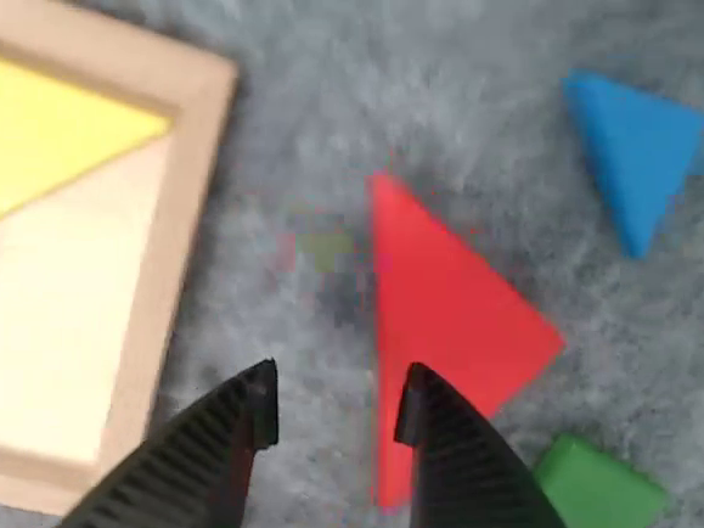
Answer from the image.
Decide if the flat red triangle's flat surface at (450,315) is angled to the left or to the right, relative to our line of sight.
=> to the right
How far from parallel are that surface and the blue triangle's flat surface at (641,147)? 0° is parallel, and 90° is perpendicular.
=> 4 deg
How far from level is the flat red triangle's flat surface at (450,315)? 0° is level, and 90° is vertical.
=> 2 deg
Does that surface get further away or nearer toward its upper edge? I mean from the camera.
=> nearer
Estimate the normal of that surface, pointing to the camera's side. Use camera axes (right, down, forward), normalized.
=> (0.10, 0.26, -0.96)
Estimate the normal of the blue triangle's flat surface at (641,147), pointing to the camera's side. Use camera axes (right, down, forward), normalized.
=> (0.16, 0.26, -0.95)
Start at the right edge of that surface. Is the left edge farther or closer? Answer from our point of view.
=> closer
